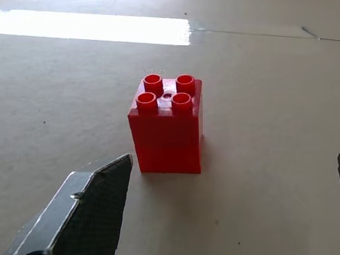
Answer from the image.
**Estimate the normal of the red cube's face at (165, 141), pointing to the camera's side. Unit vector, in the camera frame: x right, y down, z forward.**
(-0.16, 0.57, -0.81)

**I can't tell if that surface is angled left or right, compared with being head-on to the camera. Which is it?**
Left

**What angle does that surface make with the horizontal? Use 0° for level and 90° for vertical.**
83°

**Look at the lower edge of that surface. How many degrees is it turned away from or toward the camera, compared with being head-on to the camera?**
38° away

